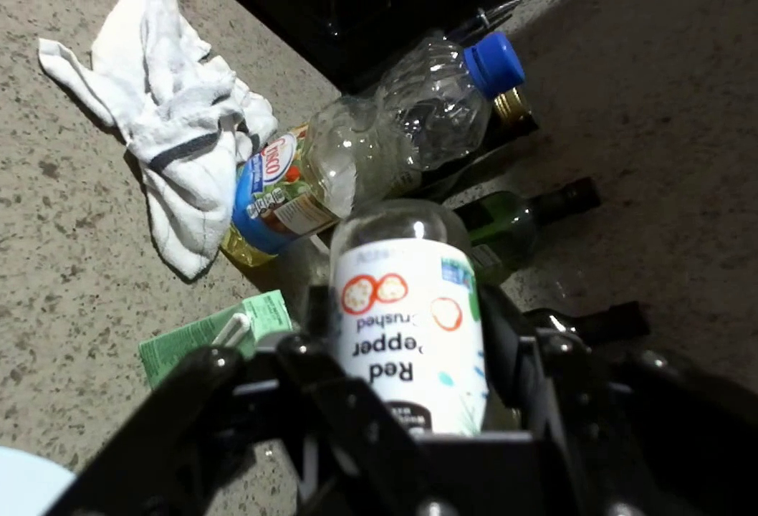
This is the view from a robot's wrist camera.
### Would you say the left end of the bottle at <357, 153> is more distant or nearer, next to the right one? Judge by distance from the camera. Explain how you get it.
Ends: left <217, 242>; right <515, 53>
Axis, right to left (right, down, forward): x=-0.84, y=0.45, z=0.30
Result: more distant

